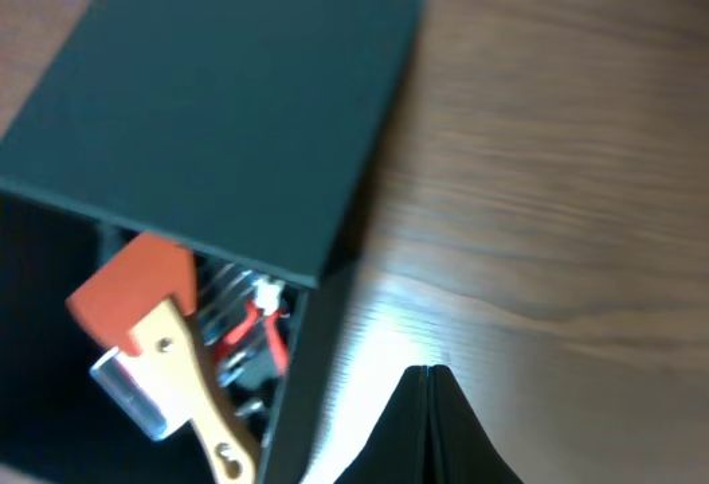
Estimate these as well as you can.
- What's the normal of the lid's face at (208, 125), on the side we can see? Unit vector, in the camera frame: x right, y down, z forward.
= [-0.18, -0.26, -0.95]
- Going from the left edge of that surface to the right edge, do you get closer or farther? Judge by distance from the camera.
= Closer.
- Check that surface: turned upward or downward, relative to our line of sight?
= Up.
